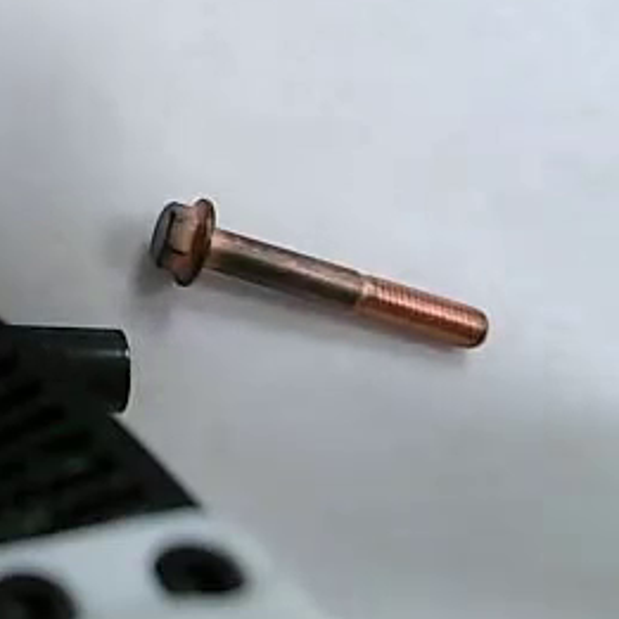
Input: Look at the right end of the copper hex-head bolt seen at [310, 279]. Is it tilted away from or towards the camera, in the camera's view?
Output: Away.
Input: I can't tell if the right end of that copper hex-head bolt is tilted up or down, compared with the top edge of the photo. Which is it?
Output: Down.
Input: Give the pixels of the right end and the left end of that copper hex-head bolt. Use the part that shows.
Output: [487, 332] and [153, 231]
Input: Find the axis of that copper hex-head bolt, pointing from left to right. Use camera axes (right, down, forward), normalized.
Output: x=0.89, y=0.25, z=0.39
